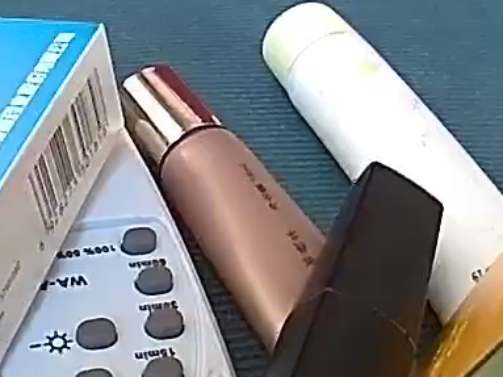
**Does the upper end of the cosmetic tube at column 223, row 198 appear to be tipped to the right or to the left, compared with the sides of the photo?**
Left.

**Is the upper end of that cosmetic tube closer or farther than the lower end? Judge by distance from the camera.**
Farther.

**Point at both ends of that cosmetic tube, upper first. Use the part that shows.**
column 130, row 74 and column 311, row 326

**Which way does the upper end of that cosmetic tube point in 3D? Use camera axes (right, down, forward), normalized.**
[-0.49, -0.66, 0.57]

